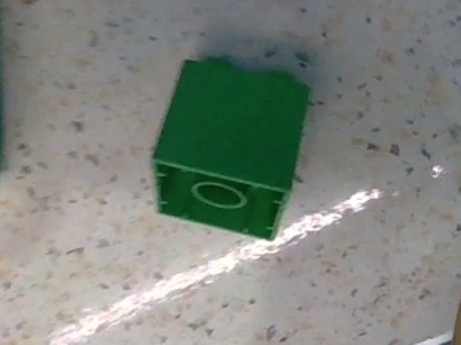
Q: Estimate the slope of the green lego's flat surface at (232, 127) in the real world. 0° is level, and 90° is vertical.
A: 45 deg
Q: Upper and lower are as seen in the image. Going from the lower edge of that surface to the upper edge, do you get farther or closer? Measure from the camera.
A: farther
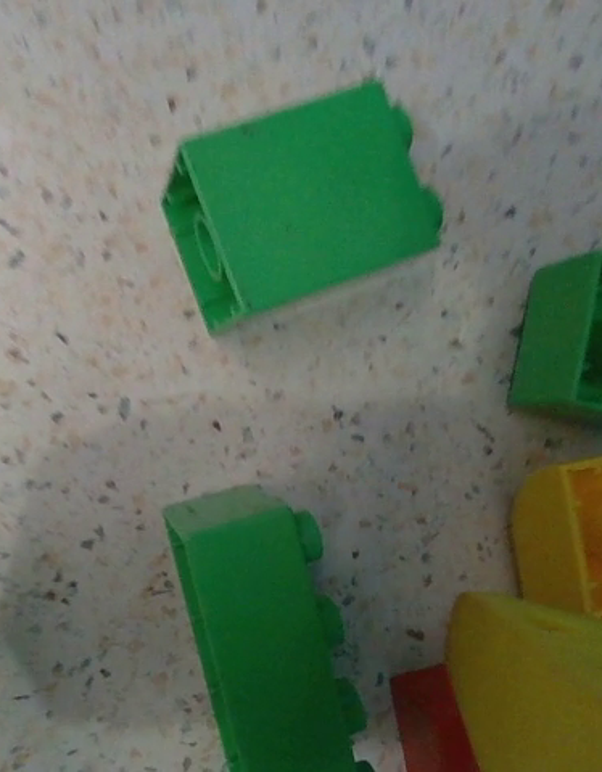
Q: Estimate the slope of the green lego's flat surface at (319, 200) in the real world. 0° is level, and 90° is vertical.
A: 3 deg
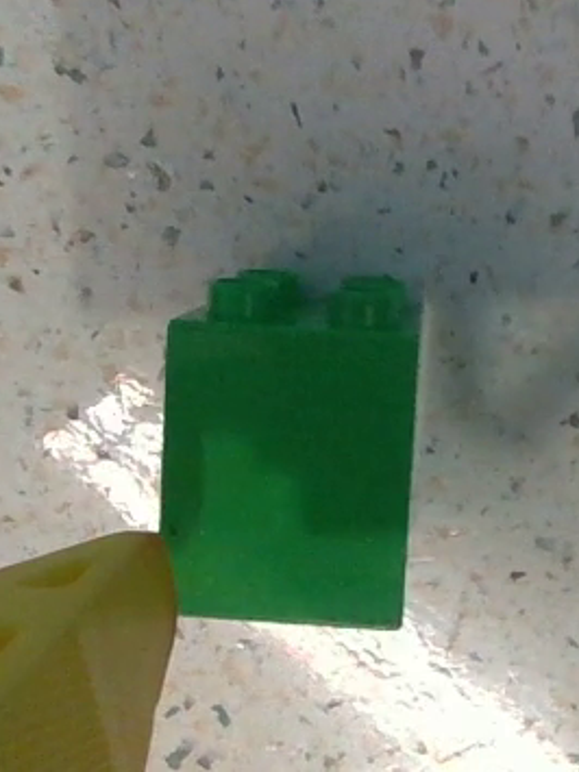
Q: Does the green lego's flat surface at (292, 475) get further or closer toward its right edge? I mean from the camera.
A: closer
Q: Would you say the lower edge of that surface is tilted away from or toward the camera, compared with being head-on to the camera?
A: away
